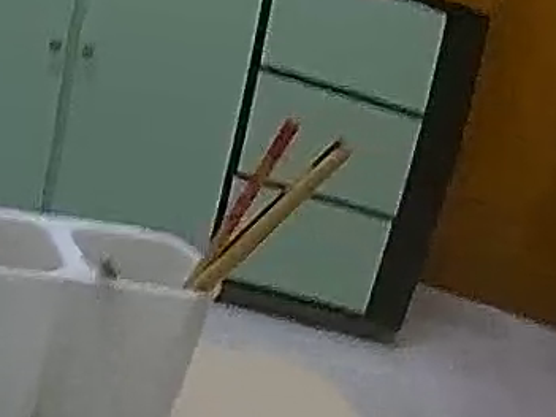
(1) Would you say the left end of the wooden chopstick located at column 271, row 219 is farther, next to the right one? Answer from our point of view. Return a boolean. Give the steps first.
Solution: Ends: left column 193, row 292; right column 348, row 145
Axis, right to left (right, down, forward): [-0.72, 0.66, 0.19]
Result: true
